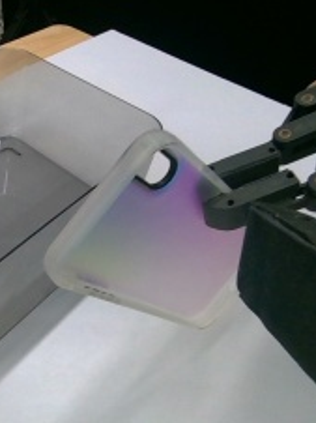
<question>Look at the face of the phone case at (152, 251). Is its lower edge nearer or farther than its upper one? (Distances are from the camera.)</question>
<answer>Farther</answer>
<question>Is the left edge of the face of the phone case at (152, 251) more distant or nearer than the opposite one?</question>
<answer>Nearer</answer>
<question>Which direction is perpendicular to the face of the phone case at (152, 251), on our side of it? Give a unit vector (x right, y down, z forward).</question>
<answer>(0.60, 0.54, -0.59)</answer>
